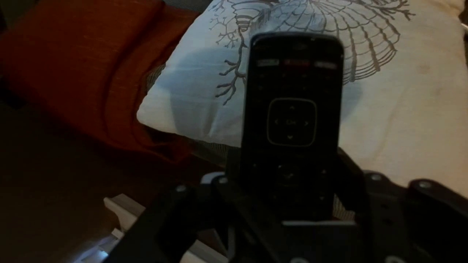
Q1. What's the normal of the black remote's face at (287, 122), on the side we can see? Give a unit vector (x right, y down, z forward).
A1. [-0.03, 0.02, -1.00]

